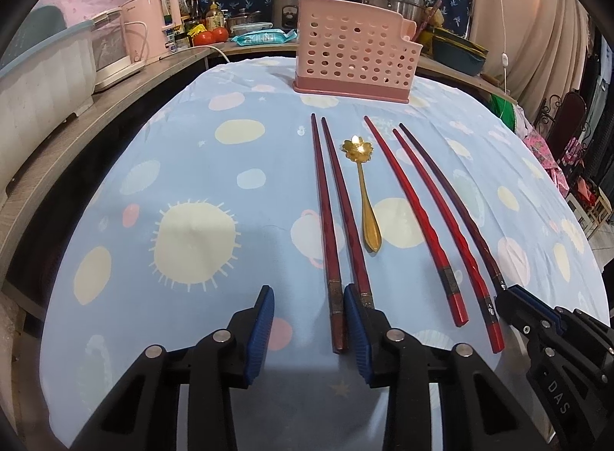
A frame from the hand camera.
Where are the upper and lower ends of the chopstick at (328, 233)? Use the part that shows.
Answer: (312, 113) and (340, 353)
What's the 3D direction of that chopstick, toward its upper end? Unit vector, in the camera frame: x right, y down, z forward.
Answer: x=-0.04, y=-0.79, z=0.61
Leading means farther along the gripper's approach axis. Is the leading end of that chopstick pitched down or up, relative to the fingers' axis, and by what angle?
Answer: up by 38 degrees
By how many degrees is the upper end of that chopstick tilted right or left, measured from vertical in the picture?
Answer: left by 7 degrees
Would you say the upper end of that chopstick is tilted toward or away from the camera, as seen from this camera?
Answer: away
